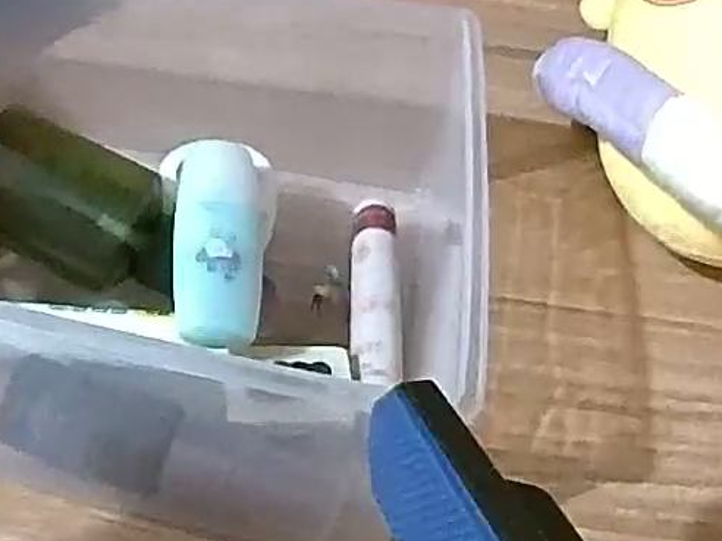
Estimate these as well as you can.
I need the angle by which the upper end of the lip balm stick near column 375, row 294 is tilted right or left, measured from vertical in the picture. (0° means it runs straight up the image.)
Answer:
0 degrees
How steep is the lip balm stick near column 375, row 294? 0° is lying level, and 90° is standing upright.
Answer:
2 degrees
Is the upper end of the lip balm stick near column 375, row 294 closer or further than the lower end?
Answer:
Further
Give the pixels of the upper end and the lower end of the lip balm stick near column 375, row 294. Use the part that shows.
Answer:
column 373, row 202 and column 375, row 386
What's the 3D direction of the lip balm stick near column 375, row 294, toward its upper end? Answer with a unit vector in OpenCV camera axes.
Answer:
[0.00, -0.73, 0.69]
